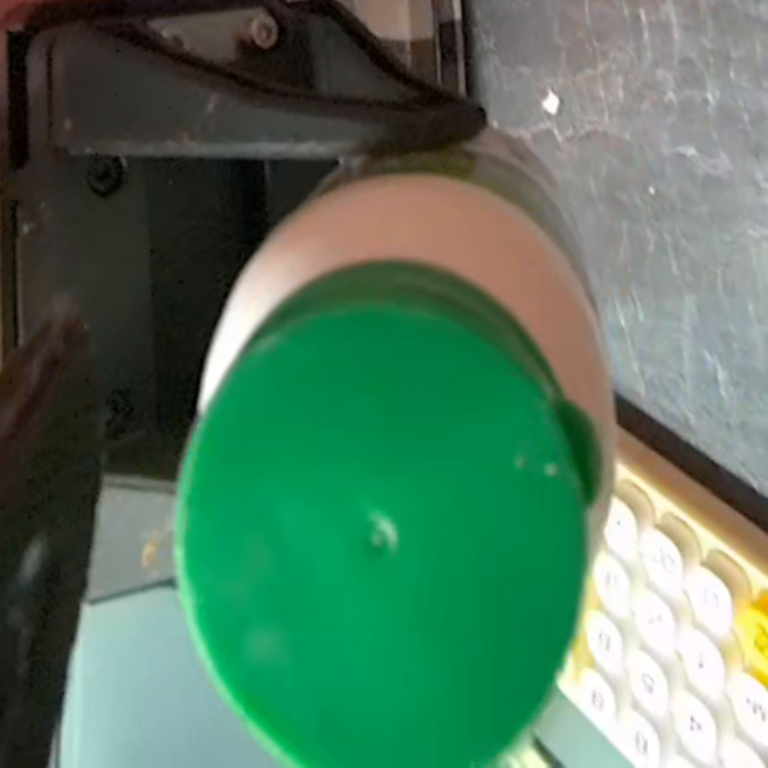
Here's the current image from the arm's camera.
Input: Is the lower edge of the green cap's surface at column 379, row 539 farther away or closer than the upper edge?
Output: farther away
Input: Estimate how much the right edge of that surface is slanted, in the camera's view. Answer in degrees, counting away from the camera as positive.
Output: -5
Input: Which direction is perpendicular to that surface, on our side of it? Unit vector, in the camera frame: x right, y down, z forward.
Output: [-0.08, 0.22, -0.97]
